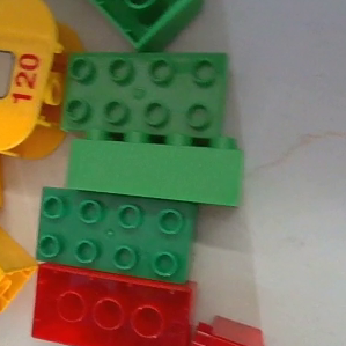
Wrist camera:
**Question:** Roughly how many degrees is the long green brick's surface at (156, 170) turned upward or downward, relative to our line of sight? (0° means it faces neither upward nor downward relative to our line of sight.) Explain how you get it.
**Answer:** Normal (right, down, forward): x=-0.16, y=-0.09, z=-0.98
Result: 5 deg up

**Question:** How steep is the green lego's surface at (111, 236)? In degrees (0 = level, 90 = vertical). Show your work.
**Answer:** Normal (right, down, forward): x=-0.14, y=-0.05, z=-0.99
Up: x=-0.16, y=-0.08, z=-0.98
Result: 2 deg

